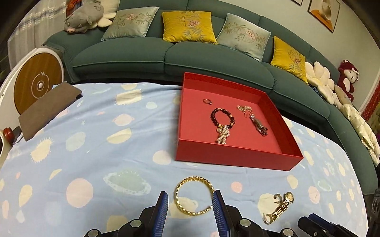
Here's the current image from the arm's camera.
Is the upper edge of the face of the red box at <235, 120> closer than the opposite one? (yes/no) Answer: no
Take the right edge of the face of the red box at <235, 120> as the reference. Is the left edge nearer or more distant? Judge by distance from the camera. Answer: nearer
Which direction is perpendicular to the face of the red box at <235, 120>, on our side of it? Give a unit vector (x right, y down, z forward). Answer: [0.17, -0.76, -0.63]
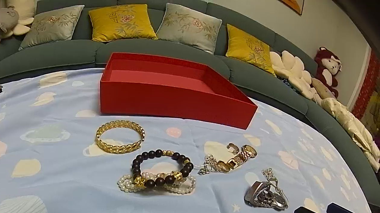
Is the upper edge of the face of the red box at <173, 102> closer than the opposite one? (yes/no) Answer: yes
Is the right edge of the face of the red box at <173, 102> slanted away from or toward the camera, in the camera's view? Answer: away from the camera
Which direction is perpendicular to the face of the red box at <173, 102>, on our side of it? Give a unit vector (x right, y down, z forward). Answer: [0.25, 0.47, -0.84]
